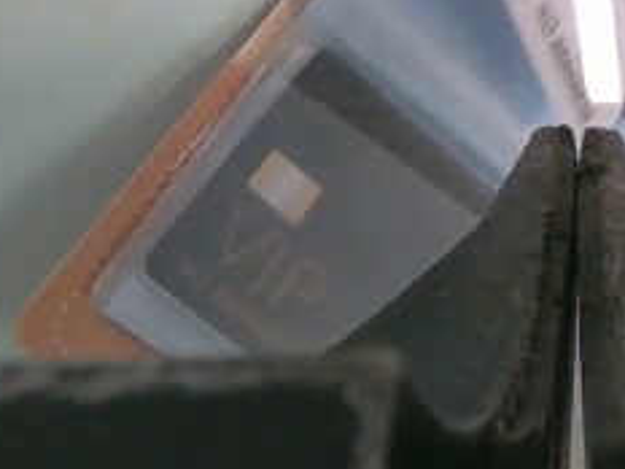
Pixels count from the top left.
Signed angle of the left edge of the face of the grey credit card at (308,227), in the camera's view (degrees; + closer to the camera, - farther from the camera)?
22
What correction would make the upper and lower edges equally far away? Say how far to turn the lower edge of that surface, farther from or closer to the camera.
Turn it 15° farther from the camera.
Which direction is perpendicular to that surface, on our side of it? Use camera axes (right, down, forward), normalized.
x=0.37, y=-0.24, z=-0.90
